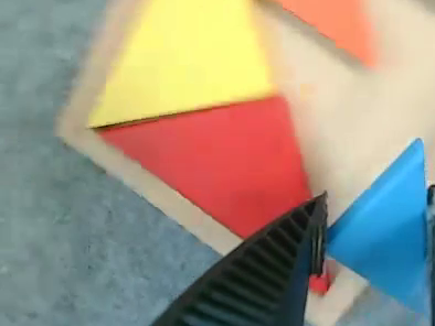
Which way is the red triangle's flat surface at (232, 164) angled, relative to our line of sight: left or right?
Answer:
left
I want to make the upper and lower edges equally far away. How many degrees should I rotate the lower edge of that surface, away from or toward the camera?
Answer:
turn it toward the camera by 17°
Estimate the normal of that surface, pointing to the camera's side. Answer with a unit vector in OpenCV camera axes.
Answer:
[-0.44, 0.26, -0.86]
